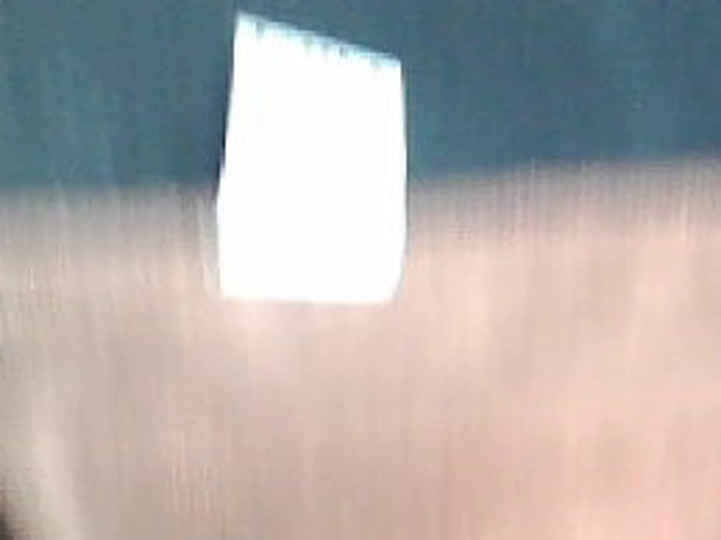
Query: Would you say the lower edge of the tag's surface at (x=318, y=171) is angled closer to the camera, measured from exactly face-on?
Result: yes
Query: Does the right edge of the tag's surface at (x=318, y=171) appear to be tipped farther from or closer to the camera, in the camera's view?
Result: farther
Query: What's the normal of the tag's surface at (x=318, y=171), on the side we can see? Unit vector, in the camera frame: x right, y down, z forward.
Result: (0.39, -0.46, -0.80)
